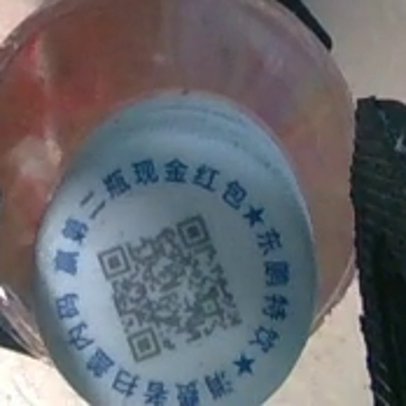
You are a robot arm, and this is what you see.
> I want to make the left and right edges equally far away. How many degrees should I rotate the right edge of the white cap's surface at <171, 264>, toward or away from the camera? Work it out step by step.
Normal (right, down, forward): [0.09, 0.30, -0.95]
Result: turn it toward the camera by 3 degrees
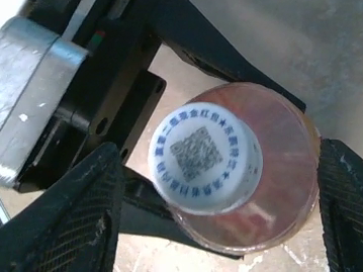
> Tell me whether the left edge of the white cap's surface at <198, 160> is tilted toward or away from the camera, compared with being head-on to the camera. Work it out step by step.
Normal (right, down, forward): [-0.30, -0.09, -0.95]
Result: away
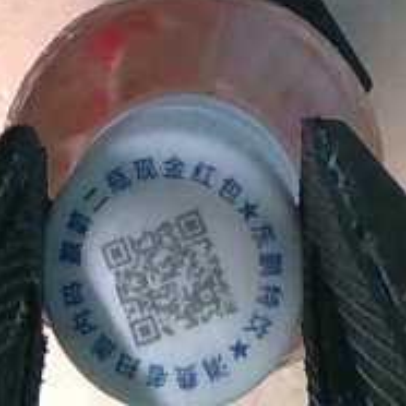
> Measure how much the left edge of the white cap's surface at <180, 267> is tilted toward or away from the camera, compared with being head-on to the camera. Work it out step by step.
Normal (right, down, forward): [-0.04, 0.21, -0.98]
Result: away by 4 degrees
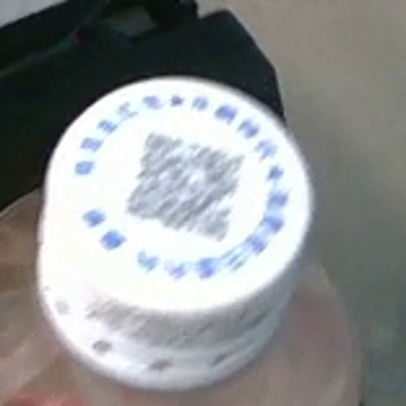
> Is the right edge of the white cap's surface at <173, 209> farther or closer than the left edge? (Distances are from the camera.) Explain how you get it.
Normal (right, down, forward): [0.18, -0.45, -0.87]
Result: farther
